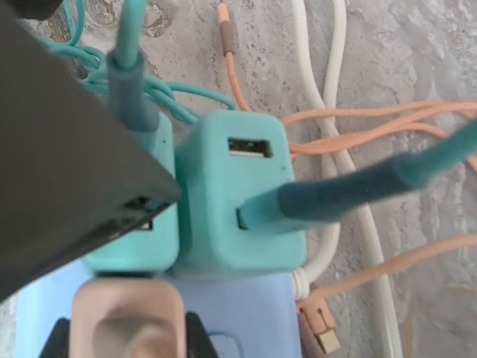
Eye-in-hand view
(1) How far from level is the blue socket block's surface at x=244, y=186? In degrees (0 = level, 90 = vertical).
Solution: 7 degrees
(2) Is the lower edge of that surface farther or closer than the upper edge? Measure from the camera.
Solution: Closer
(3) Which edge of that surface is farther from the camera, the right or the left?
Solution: Right
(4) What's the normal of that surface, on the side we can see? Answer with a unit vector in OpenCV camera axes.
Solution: (0.45, -0.27, -0.85)
